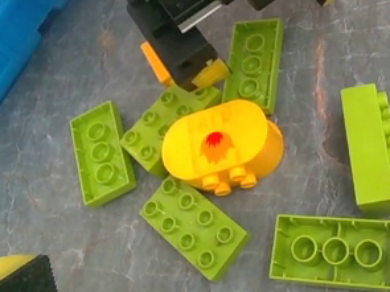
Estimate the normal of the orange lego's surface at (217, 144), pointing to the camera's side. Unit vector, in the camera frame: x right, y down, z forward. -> (-0.42, -0.28, -0.86)
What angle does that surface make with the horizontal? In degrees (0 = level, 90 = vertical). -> 4°
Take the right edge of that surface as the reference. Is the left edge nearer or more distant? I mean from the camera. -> more distant
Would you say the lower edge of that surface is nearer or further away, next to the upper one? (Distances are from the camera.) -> nearer
